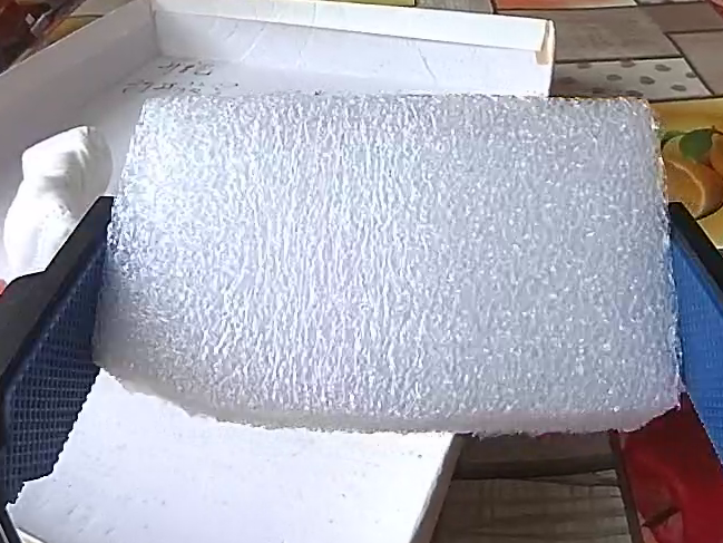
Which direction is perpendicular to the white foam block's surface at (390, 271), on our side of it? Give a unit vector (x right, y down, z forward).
x=-0.04, y=-0.24, z=-0.97
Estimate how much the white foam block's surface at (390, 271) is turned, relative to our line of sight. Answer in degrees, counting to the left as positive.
0
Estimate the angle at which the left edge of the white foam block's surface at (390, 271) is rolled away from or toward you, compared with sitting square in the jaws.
away from me by 1 degree
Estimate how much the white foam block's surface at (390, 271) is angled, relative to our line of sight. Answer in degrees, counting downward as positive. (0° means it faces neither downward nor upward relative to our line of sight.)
-14
